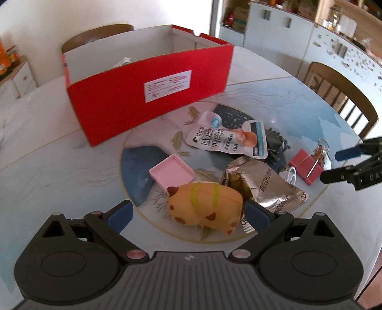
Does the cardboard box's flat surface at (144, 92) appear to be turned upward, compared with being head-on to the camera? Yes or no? no
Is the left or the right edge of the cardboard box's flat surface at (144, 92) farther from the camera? right
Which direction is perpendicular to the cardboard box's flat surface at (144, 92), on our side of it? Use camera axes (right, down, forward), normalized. x=0.59, y=0.69, z=-0.42
